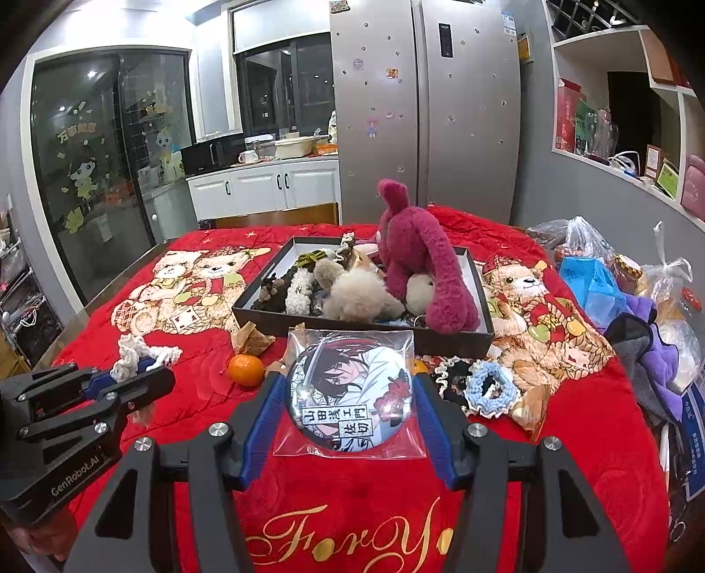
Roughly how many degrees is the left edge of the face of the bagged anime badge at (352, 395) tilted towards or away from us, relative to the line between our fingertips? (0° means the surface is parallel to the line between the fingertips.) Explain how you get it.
Normal (right, down, forward): x=-0.02, y=-0.58, z=-0.82
Line between the fingertips: x=1.00, y=0.00, z=0.02
Result: 2 degrees away
